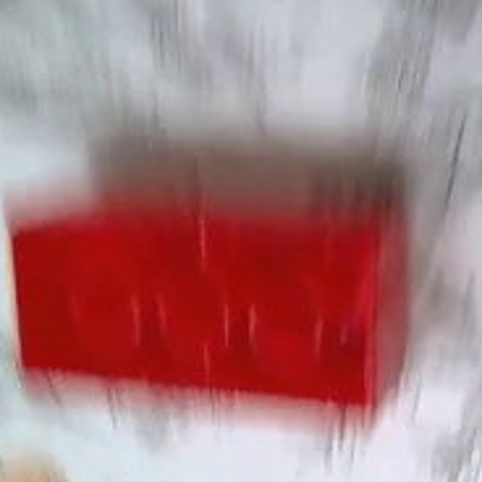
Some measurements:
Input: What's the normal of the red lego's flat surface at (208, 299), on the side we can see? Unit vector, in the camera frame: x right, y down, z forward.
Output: [-0.40, 0.21, -0.89]
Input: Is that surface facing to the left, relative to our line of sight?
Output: Yep.
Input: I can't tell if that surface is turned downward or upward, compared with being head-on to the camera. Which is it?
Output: Down.
